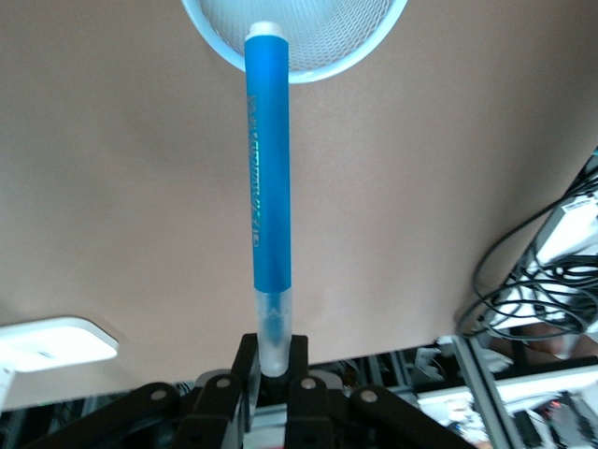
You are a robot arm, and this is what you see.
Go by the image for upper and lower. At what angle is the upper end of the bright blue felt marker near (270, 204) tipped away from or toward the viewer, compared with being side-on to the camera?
16 deg toward the viewer
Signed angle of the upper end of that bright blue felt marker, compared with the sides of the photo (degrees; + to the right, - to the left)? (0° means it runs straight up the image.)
-1
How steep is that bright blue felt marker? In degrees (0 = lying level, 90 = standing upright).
34 deg
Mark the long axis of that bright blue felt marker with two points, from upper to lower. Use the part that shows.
(266, 22) and (274, 376)
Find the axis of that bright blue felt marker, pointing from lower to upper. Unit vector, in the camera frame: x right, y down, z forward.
x=0.00, y=-0.96, z=-0.28
